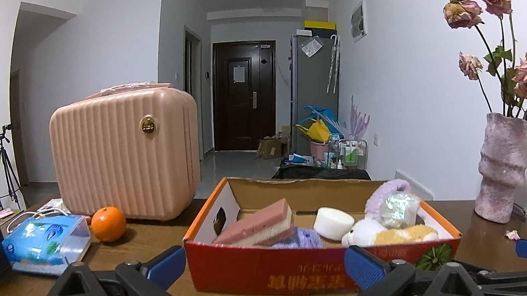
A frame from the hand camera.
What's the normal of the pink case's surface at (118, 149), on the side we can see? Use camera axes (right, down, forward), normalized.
[-0.01, 0.18, -0.98]
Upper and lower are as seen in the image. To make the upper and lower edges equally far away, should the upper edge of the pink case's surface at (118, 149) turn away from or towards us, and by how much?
turn it 13° away from us
